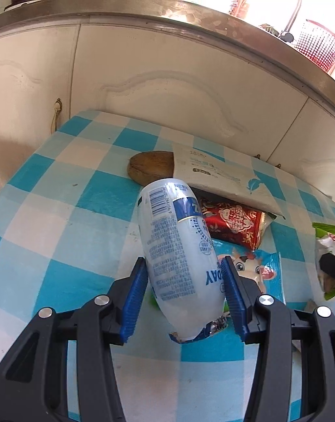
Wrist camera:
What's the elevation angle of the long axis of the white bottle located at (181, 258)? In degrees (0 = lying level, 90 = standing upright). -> 10°
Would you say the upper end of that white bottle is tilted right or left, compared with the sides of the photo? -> Left
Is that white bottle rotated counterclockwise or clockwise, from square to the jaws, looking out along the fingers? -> Counterclockwise
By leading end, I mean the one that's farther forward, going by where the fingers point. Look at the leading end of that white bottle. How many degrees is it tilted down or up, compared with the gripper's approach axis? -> Up by 50°
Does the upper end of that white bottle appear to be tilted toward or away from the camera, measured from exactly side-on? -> Away from the camera
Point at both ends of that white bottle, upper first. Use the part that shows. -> (160, 180) and (203, 336)
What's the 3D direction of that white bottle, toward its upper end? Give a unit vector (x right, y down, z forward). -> (-0.23, -0.88, 0.43)
